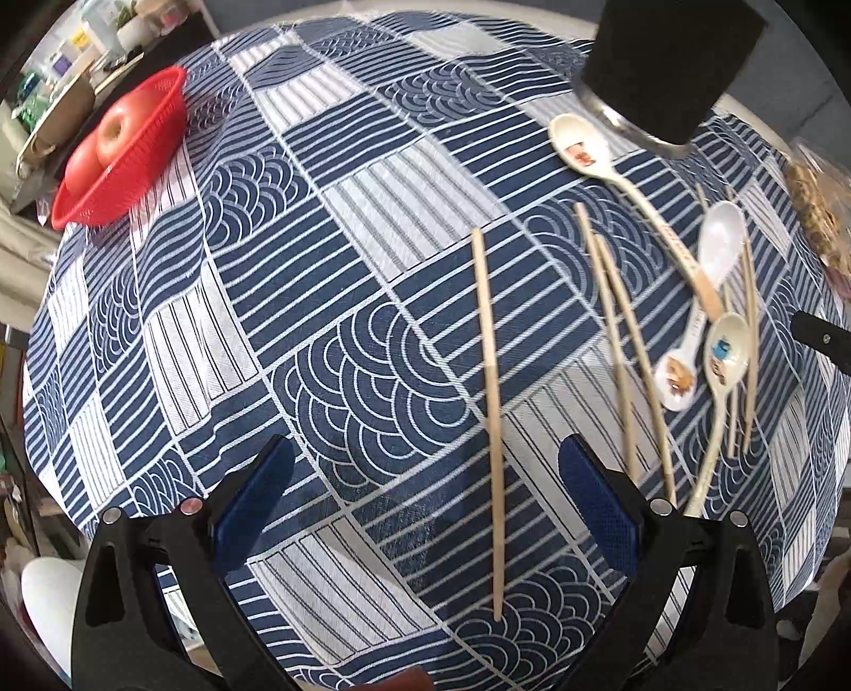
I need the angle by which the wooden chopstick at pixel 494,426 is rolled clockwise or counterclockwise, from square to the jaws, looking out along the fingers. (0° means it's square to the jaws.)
CCW by 4°.
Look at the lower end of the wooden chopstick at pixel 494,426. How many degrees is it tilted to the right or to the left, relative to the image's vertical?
Right by 3°.
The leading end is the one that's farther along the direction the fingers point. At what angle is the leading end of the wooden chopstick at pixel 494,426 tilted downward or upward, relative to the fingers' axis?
Up by 64°.
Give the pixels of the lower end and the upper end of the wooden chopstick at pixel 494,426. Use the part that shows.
496,621 and 475,228
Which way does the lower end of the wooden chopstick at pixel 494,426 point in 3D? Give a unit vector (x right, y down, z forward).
[0.05, 0.98, -0.19]
